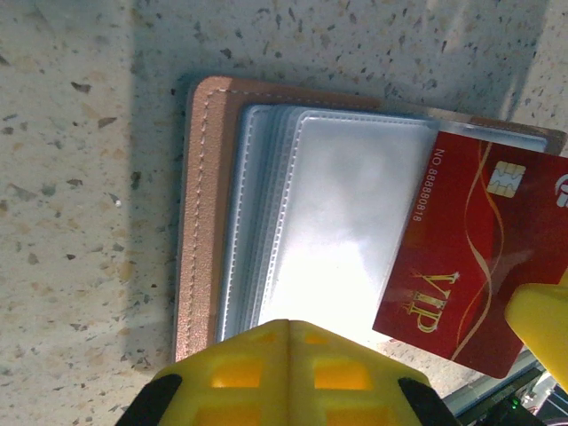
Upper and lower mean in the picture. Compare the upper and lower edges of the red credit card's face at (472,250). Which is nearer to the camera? Upper.
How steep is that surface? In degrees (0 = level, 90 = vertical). 51 degrees.
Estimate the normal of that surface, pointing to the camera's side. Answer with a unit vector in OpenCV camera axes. [-0.32, 0.28, -0.90]
